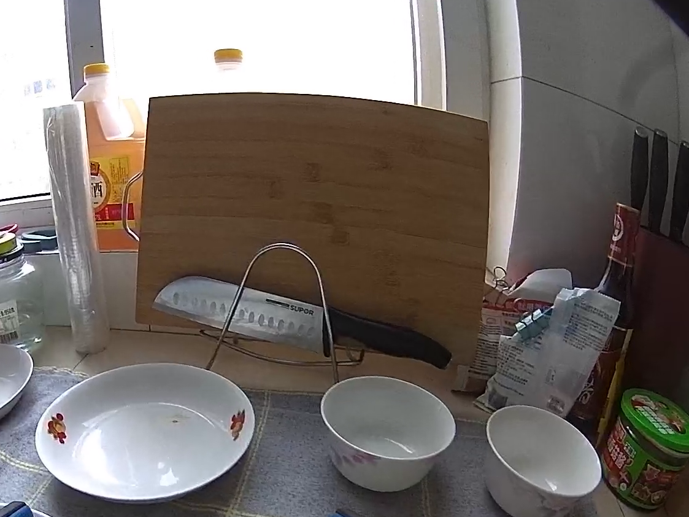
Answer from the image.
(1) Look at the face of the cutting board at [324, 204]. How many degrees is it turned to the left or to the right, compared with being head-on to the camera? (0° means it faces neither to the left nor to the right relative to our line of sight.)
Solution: 0 degrees
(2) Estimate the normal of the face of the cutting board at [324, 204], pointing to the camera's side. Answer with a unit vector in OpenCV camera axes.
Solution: [0.04, -0.05, -1.00]
